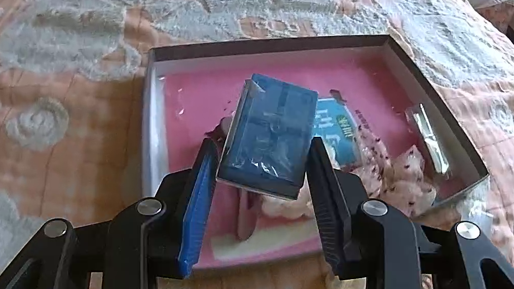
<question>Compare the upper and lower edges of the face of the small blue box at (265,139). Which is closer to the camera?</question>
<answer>The lower edge</answer>
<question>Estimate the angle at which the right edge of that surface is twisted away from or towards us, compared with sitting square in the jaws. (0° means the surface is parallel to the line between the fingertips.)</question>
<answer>5 degrees away from us</answer>
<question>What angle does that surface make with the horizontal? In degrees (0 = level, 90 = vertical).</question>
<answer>10 degrees</answer>
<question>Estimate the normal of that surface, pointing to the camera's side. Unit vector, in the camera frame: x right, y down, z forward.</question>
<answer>(0.10, -0.41, -0.91)</answer>
